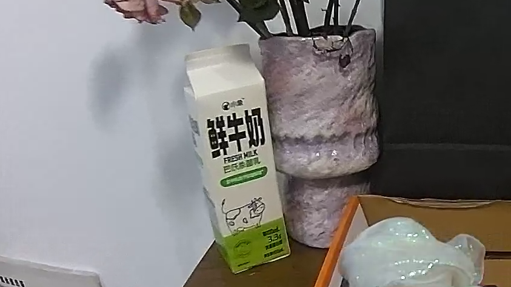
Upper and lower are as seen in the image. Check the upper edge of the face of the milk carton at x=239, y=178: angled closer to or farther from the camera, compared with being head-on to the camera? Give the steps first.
Normal (right, down, forward): (0.30, 0.24, -0.93)
Result: closer
